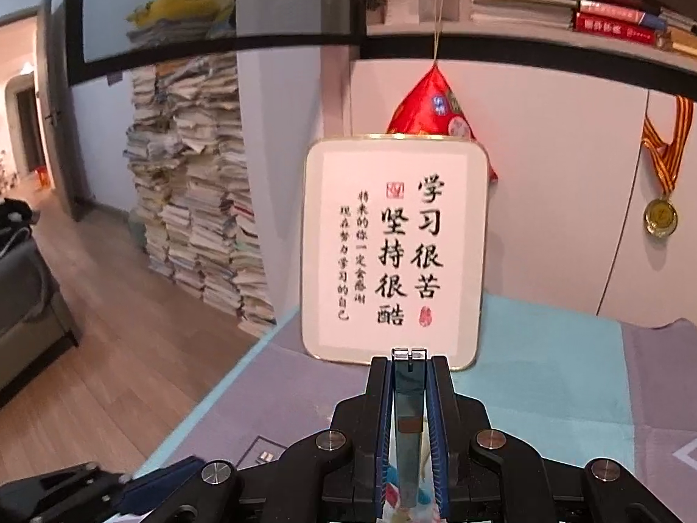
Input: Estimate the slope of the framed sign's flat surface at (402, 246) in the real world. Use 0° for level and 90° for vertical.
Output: 64 degrees.
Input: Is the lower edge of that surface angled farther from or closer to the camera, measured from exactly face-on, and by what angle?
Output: 3 degrees farther.
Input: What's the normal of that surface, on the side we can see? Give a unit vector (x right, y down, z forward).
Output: (-0.23, 0.08, -0.97)
